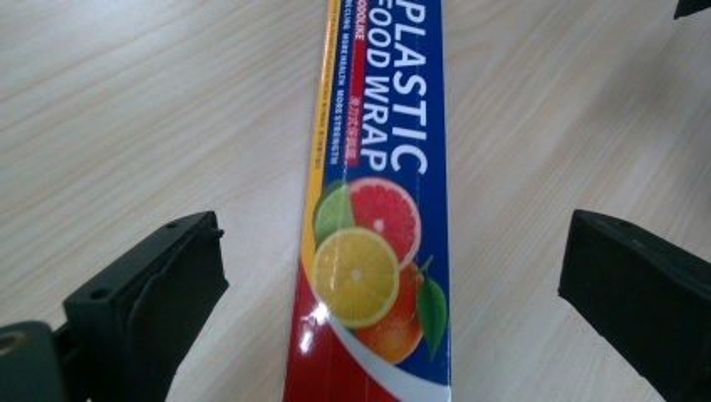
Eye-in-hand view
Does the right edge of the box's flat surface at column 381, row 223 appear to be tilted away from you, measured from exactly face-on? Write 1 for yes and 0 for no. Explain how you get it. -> Normal (right, down, forward): (0.17, -0.34, -0.93)
Result: 1
